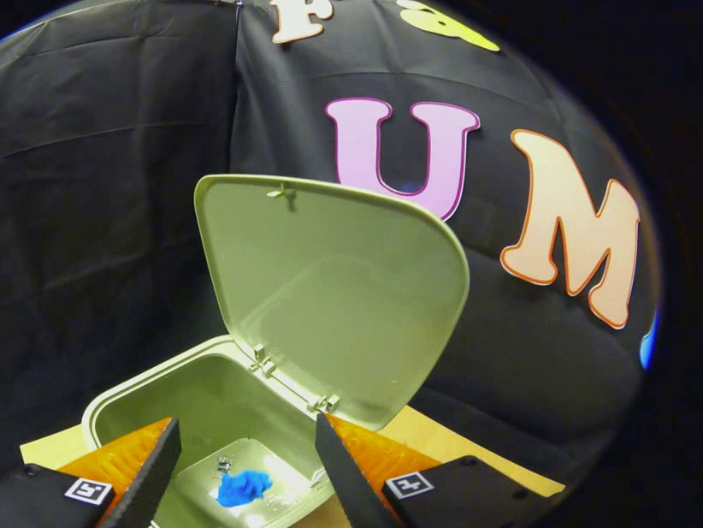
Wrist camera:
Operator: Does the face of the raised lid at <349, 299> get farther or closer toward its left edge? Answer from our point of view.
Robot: farther
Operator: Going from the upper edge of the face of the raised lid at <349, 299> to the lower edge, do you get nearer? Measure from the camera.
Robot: nope
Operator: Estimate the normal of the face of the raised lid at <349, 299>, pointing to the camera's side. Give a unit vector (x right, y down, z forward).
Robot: (-0.50, 0.38, -0.78)
